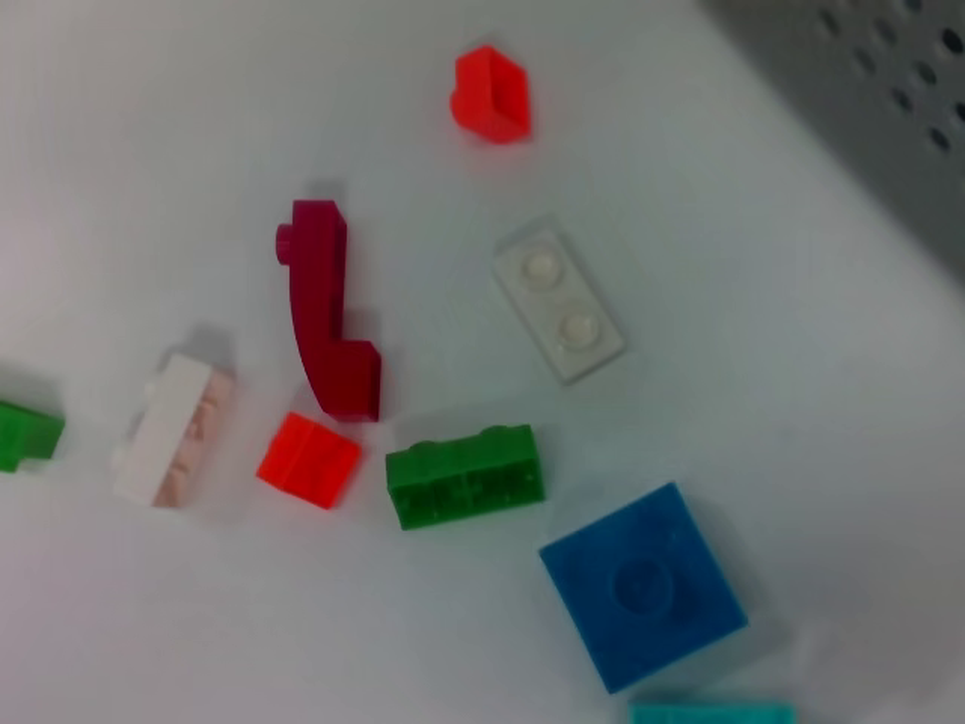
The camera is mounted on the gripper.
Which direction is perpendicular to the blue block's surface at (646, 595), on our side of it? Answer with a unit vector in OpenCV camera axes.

[-0.07, -0.25, -0.97]

